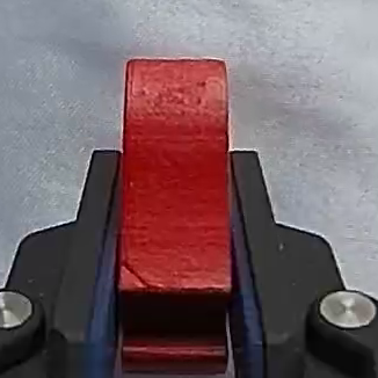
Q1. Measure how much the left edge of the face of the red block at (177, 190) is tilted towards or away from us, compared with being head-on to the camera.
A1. away from us by 1°

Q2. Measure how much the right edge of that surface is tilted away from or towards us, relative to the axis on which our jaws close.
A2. towards us by 2°

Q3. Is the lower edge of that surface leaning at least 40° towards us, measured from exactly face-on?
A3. no

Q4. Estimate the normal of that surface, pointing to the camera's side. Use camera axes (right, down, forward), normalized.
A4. x=0.00, y=-0.31, z=-0.95

